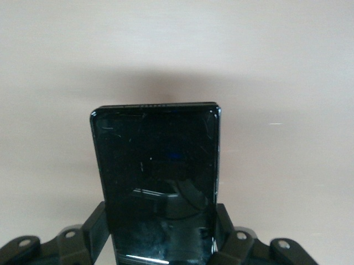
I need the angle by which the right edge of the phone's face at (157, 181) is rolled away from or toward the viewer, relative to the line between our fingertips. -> Toward by 3°.
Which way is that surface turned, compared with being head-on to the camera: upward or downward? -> Down.
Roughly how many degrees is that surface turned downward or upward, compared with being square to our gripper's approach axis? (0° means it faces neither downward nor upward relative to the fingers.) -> Down by 13°.
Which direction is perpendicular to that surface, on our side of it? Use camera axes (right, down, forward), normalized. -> [-0.04, 0.33, -0.94]
